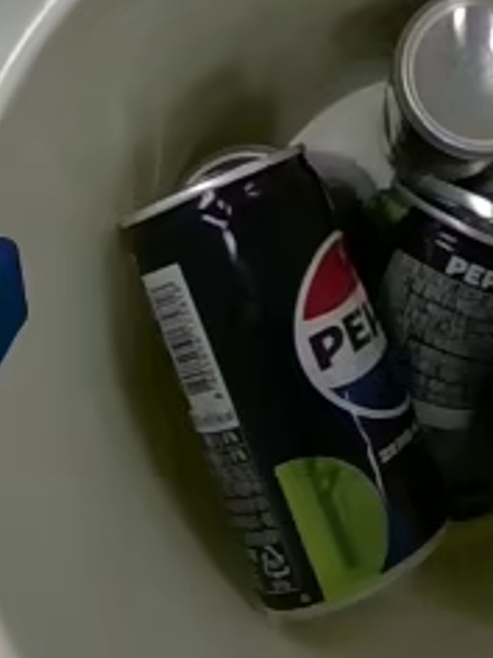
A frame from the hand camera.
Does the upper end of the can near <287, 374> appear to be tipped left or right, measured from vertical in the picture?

left

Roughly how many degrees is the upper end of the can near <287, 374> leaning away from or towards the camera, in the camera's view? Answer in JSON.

{"direction": "towards", "degrees": 7}

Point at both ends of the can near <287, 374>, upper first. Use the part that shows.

<213, 176> and <369, 593>

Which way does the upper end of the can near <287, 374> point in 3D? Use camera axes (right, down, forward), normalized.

x=-0.37, y=-0.93, z=-0.07

